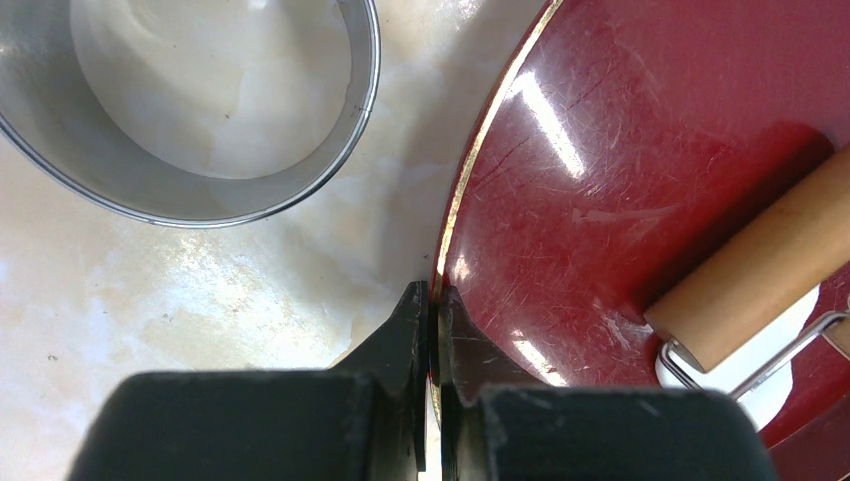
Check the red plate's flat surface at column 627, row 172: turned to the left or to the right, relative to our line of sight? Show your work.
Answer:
Normal (right, down, forward): (0.24, 0.36, -0.90)
Result: To the right
